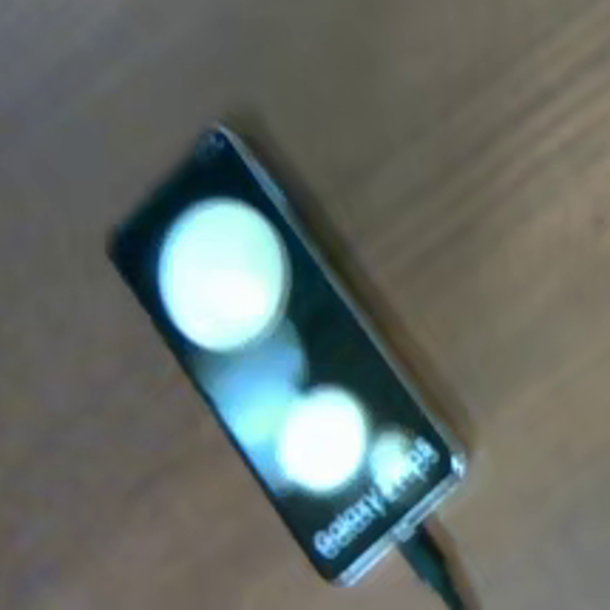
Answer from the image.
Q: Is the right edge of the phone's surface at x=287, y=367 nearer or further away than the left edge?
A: Nearer.
